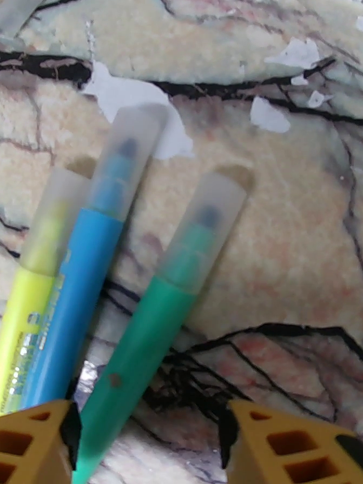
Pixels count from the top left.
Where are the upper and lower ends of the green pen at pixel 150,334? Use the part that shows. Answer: 227,177 and 67,480
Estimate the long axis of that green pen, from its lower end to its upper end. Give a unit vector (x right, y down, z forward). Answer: [0.44, -0.89, 0.08]
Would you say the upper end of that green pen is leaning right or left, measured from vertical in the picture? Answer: right
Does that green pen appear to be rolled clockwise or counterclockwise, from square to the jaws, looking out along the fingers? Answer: clockwise
